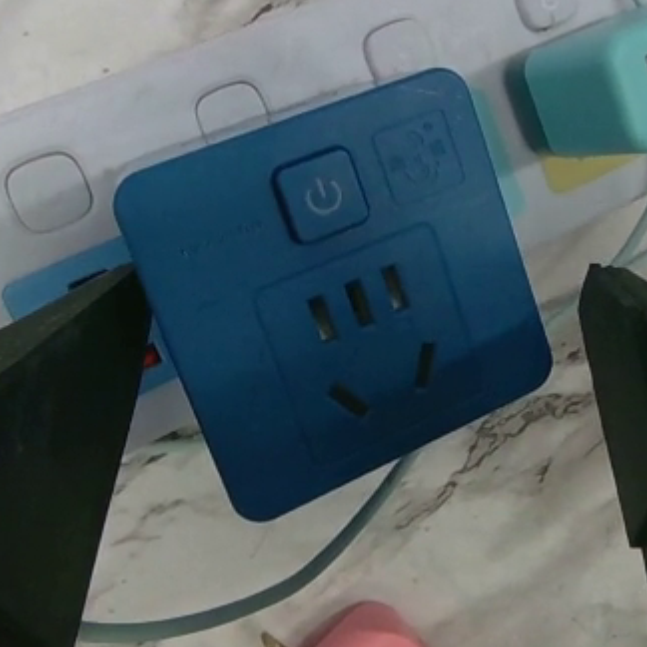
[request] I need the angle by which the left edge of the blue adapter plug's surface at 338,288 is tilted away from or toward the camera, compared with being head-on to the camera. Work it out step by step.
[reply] Normal (right, down, forward): x=0.16, y=0.22, z=-0.96
Result: toward the camera by 10 degrees
